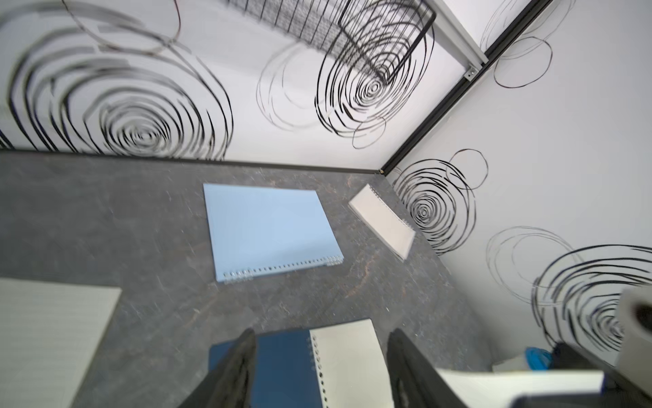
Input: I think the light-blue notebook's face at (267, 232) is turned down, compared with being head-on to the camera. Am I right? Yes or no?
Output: no
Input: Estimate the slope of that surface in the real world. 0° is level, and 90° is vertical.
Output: 1 degree
